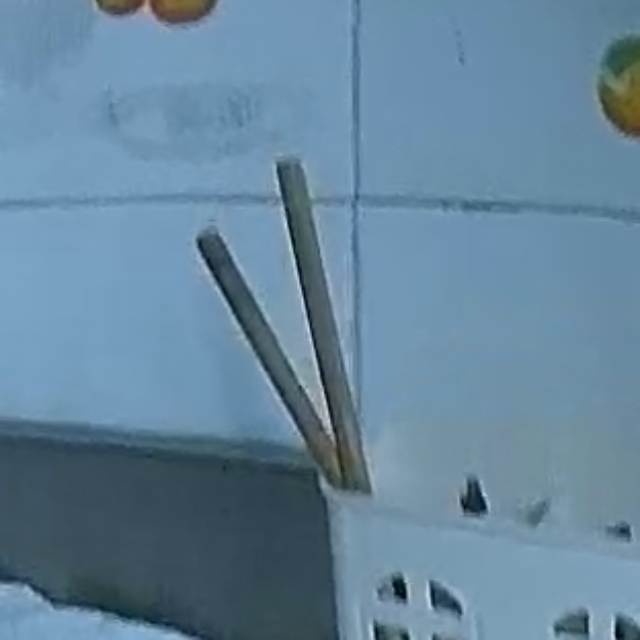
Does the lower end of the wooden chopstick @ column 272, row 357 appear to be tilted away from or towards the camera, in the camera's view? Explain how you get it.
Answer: Ends: lower column 342, row 484; upper column 202, row 230
Axis, upper to lower (right, down, forward): (0.45, 0.86, 0.23)
Result: Away from the camera
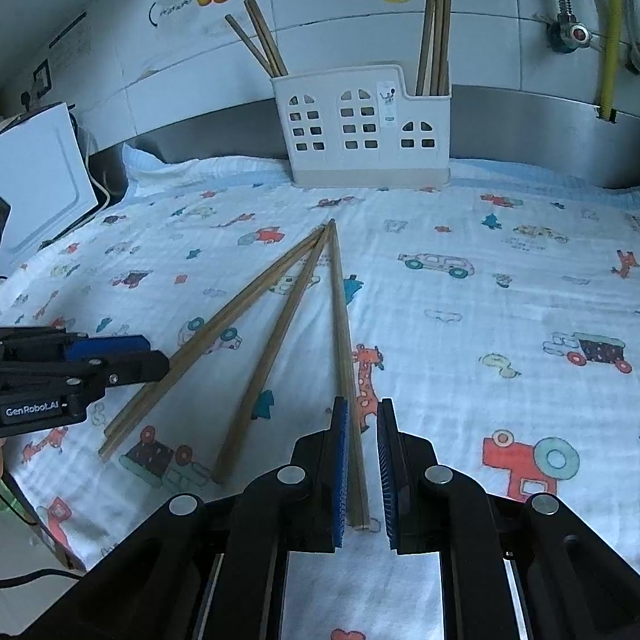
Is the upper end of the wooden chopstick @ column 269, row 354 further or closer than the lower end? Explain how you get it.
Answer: Ends: upper column 329, row 227; lower column 217, row 482
Axis, lower to upper (right, down, forward): (0.24, -0.68, 0.69)
Result: Further
